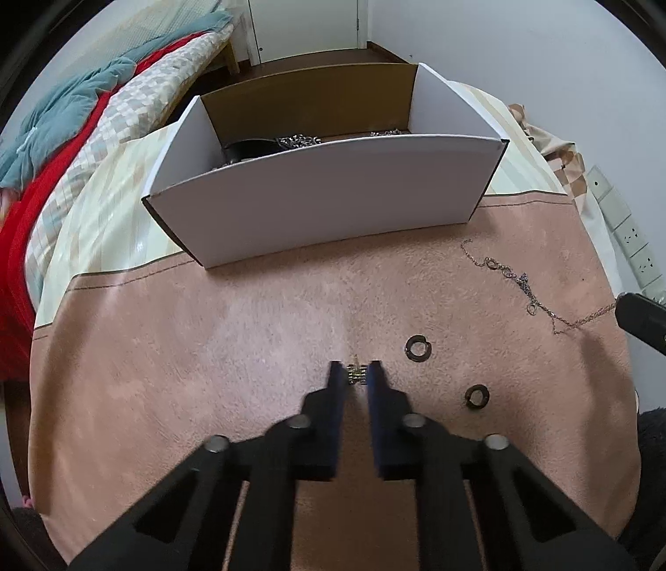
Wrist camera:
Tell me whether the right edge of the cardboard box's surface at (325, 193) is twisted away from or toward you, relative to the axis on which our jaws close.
Away.
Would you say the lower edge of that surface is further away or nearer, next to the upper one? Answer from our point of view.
Further away.
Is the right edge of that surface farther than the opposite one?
Yes.
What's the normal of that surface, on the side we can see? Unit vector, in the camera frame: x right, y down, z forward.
[0.17, 0.89, -0.43]
